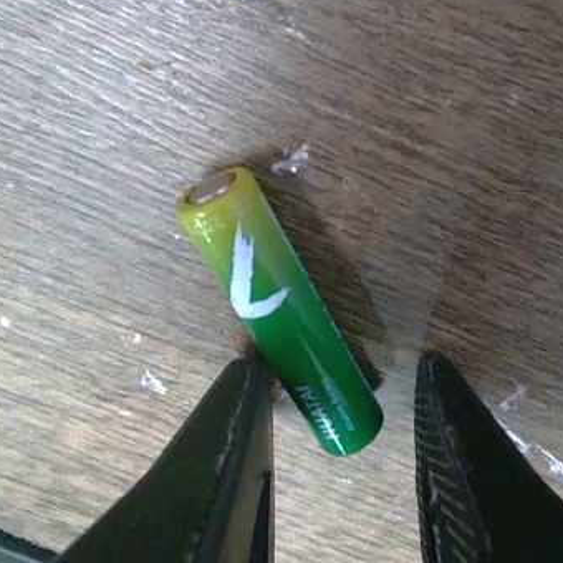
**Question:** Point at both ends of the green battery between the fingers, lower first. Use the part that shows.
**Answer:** <364, 446> and <203, 181>

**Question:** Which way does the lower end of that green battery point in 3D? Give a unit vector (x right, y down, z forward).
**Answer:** [0.46, 0.76, 0.45]

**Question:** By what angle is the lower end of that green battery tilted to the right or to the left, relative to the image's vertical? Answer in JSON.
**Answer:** {"direction": "right", "degrees": 31}

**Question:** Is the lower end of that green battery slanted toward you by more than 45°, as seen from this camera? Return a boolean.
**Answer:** False

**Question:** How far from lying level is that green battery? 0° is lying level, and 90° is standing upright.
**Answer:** 1°.

